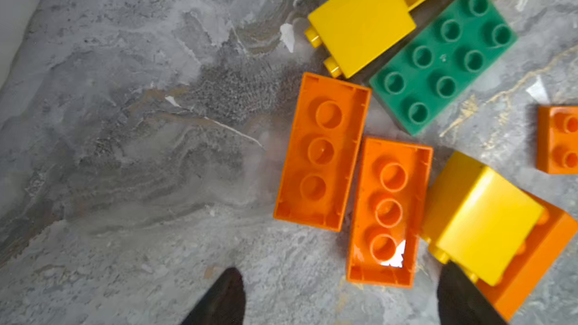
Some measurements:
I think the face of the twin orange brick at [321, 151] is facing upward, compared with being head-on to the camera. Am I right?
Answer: Nope.
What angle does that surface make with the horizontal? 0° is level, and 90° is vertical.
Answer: 2 deg.
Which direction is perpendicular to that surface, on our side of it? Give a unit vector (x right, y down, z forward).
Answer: [-0.05, 0.20, -0.98]
